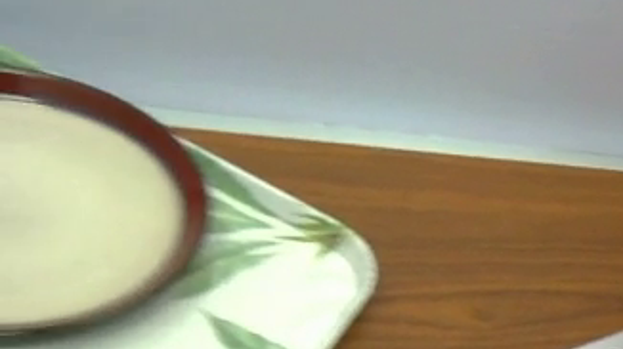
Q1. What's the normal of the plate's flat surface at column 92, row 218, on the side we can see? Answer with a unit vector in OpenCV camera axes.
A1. (0.07, -0.72, -0.69)

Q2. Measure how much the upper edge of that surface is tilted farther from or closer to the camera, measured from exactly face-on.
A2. 43° farther

